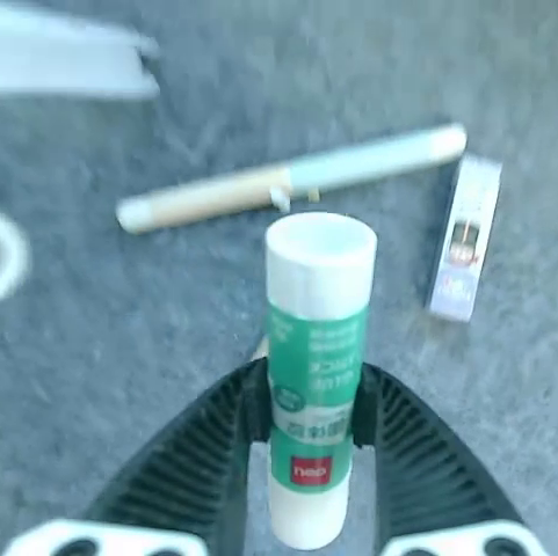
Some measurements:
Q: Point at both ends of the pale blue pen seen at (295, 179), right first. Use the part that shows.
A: (466, 139) and (118, 220)
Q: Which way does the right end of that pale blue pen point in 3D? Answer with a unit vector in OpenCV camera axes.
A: x=0.97, y=-0.23, z=-0.12
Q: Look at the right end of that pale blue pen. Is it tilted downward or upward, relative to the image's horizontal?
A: Up.
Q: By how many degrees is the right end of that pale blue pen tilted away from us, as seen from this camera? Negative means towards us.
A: -3
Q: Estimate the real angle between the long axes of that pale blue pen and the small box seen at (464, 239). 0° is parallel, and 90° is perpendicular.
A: 64°.
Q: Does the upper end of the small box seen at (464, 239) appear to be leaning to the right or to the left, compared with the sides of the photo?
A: Right.
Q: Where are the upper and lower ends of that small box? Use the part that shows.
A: (481, 156) and (447, 318)
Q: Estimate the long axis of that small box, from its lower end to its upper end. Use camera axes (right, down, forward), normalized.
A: x=0.23, y=-0.97, z=0.07
